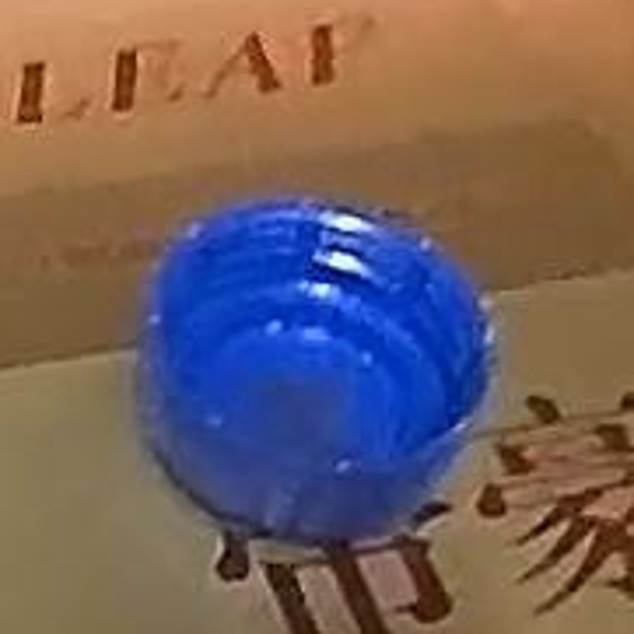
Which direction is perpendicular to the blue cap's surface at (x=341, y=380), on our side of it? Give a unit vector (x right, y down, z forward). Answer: [0.20, -0.44, -0.88]
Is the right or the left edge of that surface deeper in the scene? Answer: The right edge
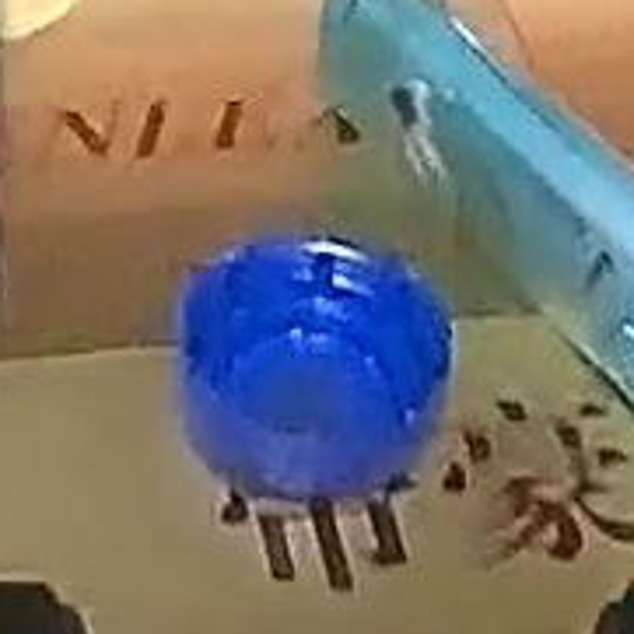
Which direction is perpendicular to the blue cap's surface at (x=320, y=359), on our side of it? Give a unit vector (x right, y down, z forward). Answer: [0.05, -0.52, -0.85]
